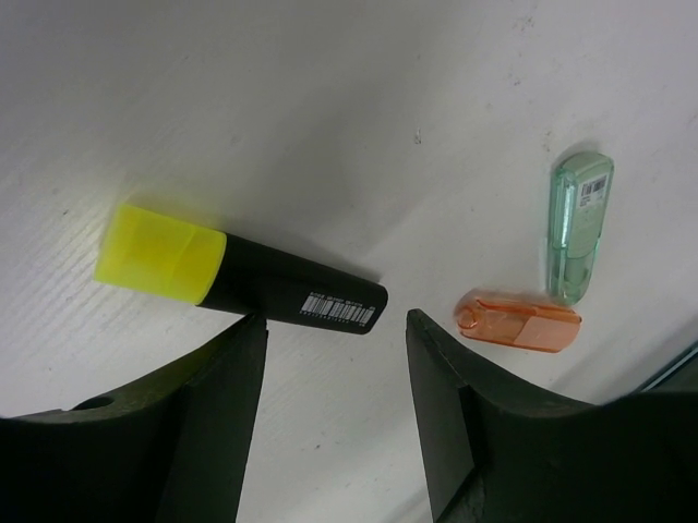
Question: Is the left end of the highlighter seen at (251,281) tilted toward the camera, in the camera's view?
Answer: Yes

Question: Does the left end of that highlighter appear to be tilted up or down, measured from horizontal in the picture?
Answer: Up

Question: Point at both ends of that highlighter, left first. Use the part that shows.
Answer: (102,243) and (383,314)

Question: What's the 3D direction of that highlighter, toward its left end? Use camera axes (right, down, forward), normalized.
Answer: (-0.79, -0.26, -0.56)

